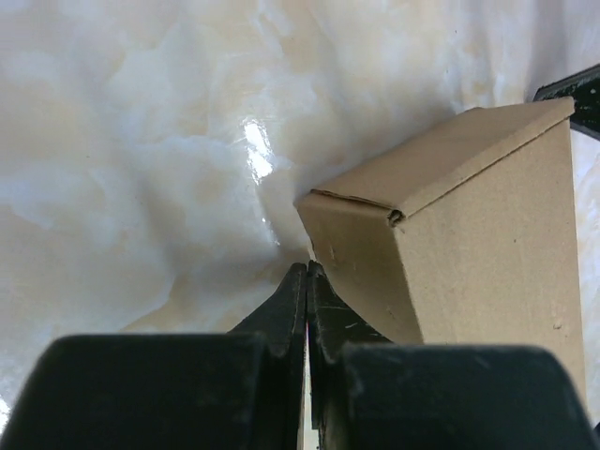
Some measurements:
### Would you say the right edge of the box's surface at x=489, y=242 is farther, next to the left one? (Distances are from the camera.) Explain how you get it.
Normal (right, down, forward): [0.47, 0.18, -0.86]
Result: yep

